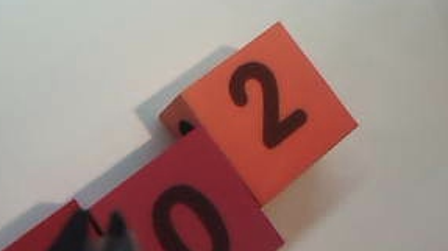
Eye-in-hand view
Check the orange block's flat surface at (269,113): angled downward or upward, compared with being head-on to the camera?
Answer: up
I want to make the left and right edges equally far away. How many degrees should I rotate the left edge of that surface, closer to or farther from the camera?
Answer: turn it farther from the camera by 18°
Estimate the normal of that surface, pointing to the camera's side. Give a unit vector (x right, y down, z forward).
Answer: [0.24, -0.15, -0.96]
